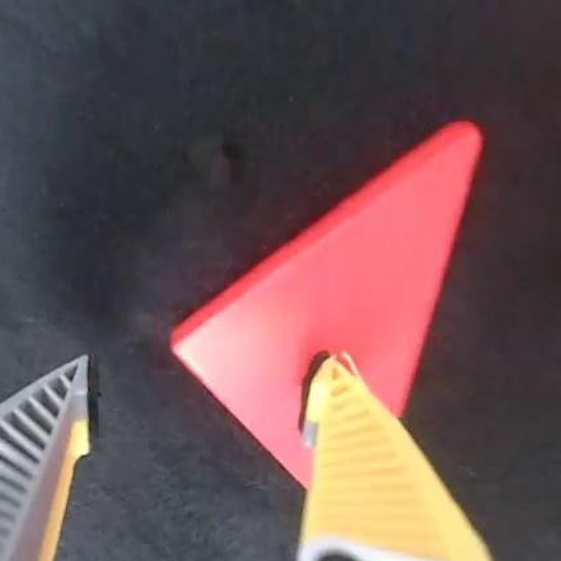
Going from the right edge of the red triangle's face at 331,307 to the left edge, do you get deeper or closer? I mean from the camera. Closer
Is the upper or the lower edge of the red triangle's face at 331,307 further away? The lower edge
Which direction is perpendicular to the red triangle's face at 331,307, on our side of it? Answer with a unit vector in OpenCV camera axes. x=0.20, y=0.39, z=-0.90
